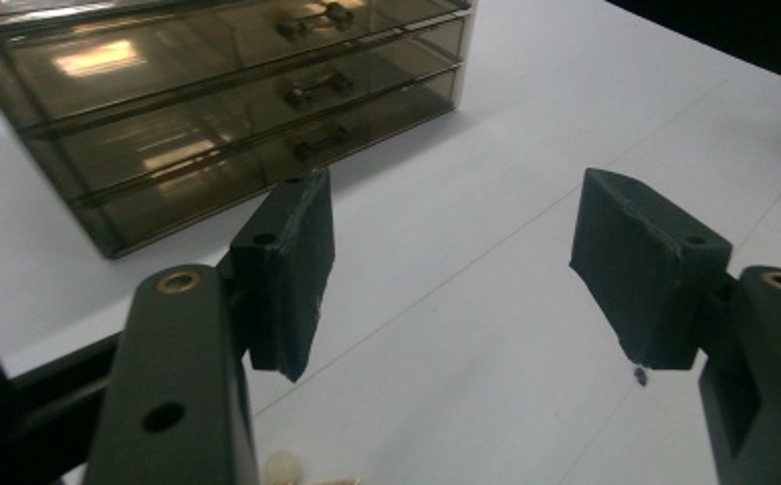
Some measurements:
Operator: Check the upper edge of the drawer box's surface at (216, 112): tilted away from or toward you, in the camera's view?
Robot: Toward.
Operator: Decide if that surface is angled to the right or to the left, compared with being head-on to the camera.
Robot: Right.
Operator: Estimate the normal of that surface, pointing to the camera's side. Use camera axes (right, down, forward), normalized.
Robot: [0.64, 0.58, -0.50]
